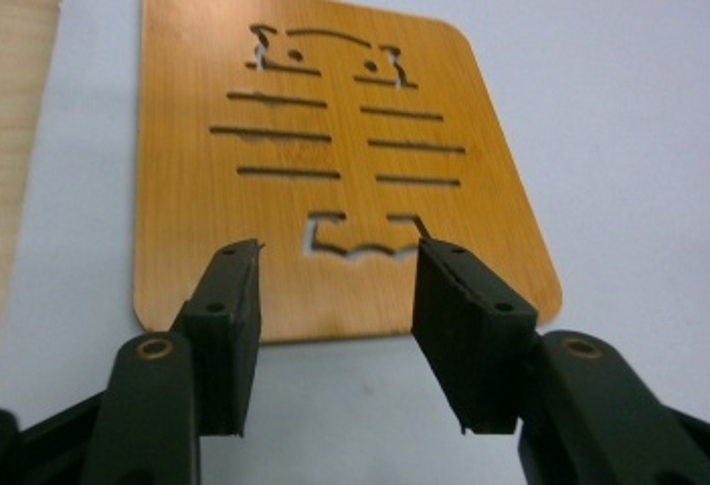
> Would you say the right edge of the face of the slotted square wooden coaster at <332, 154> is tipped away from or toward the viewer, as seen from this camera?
Away.
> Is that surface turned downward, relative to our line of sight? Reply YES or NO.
NO
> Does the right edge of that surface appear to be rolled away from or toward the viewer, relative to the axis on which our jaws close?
Away.
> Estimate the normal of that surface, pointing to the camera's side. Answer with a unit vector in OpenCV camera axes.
[0.36, -0.41, -0.83]
